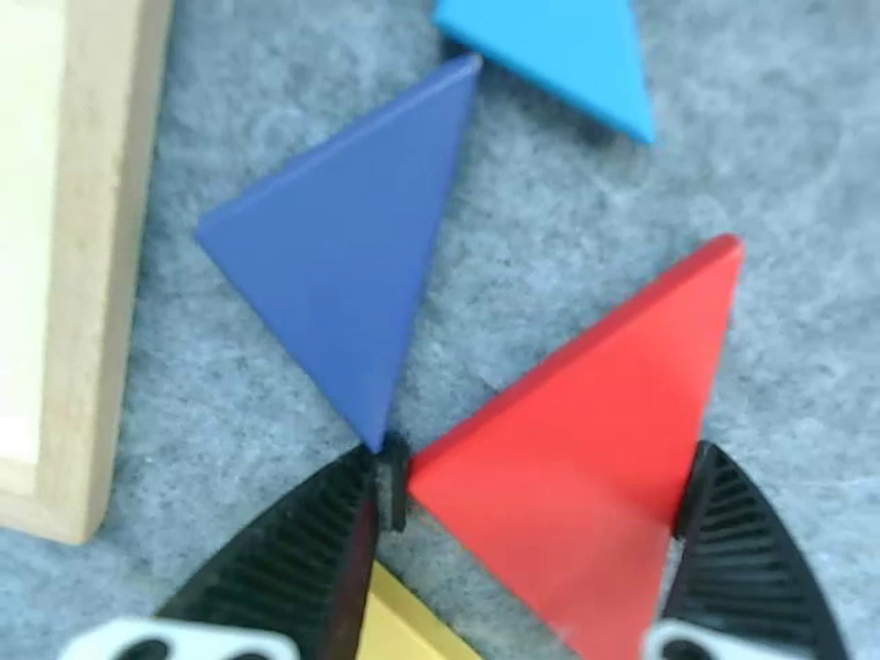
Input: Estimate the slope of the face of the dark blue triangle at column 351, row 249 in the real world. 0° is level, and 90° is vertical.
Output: 4 deg.
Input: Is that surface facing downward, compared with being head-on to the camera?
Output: Yep.
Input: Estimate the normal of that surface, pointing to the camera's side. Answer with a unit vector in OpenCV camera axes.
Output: (0.01, 0.41, -0.91)
